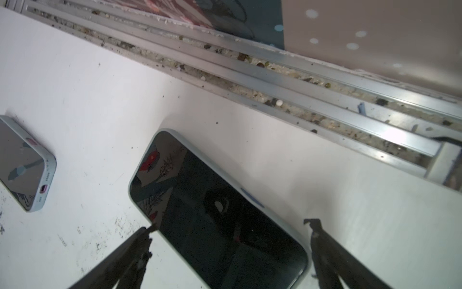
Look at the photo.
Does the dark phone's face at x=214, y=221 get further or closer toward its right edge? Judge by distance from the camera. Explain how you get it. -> Normal (right, down, forward): (-0.32, -0.02, -0.95)
Result: Closer
